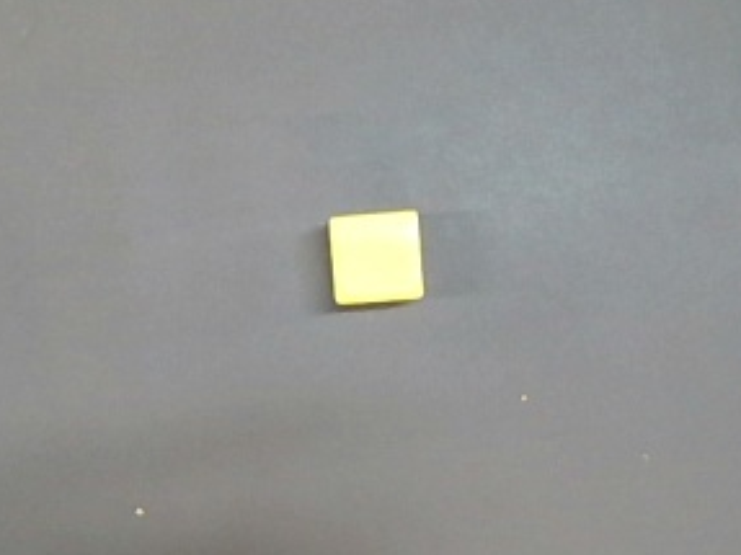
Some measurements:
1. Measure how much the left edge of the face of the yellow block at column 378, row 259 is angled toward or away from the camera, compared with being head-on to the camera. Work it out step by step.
Normal (right, down, forward): x=0.01, y=-0.02, z=-1.00
Result: 1° toward
